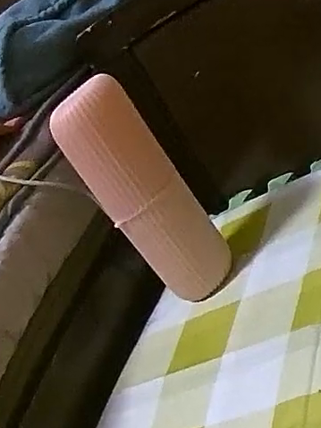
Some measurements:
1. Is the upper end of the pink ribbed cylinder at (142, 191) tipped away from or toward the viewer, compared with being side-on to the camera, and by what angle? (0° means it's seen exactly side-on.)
Toward the viewer by 17 deg.
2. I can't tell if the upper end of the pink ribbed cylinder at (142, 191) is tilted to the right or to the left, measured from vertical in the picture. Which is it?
To the left.
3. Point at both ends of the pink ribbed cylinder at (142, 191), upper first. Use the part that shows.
(73, 91) and (217, 290)
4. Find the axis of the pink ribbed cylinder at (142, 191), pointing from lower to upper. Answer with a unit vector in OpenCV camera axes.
(-0.60, -0.73, -0.33)
